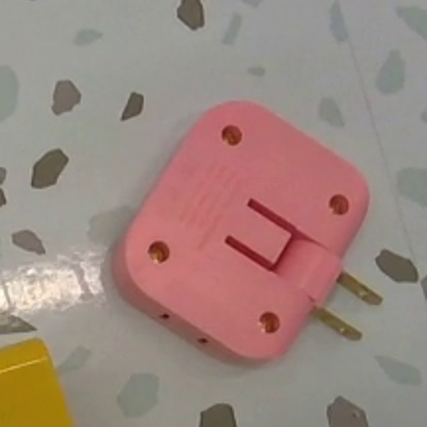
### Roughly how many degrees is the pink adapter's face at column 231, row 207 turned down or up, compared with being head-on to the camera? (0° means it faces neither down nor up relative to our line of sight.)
Up by 17°.

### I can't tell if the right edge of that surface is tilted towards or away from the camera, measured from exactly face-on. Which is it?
Away.

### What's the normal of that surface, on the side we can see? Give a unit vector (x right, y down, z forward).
[0.33, -0.27, -0.91]

